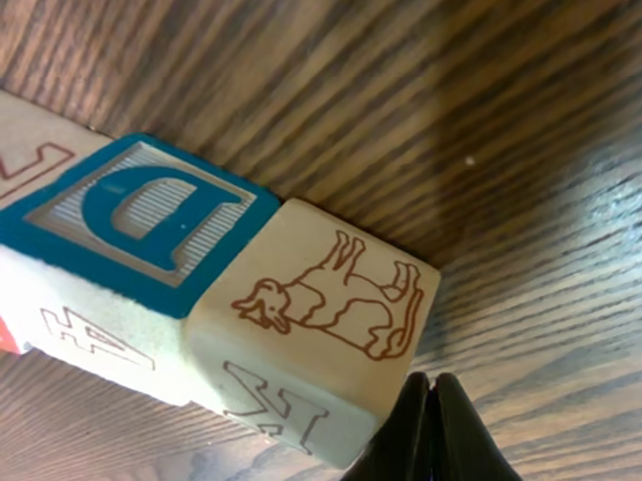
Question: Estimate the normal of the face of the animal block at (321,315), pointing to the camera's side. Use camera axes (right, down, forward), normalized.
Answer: x=0.13, y=-0.56, z=-0.82

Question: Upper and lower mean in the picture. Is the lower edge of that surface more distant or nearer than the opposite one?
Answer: Nearer.

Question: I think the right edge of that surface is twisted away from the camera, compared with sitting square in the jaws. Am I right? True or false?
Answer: True.

